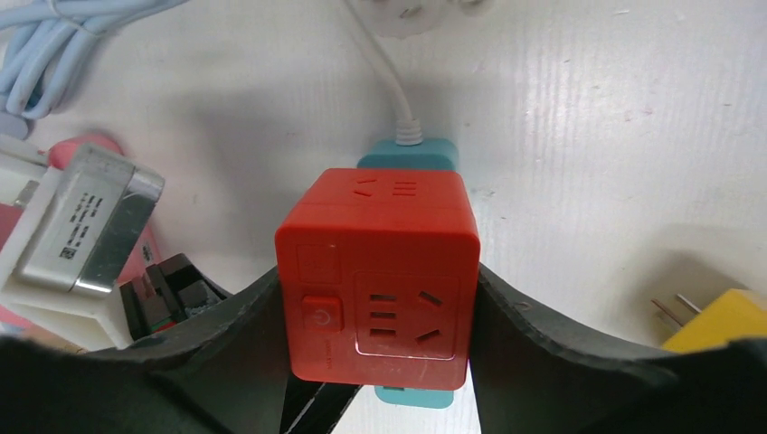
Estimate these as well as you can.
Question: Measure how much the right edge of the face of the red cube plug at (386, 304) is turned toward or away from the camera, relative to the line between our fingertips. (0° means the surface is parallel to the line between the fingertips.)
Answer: 6 degrees toward

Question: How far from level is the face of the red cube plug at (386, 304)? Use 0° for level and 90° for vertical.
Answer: 5 degrees

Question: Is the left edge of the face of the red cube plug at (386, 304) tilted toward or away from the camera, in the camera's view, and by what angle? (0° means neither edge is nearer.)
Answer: 7 degrees away

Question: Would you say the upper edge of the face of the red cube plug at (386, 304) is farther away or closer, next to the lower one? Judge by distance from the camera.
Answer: Closer

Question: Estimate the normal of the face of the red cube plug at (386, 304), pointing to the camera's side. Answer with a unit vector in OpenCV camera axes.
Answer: (-0.11, 0.35, -0.93)

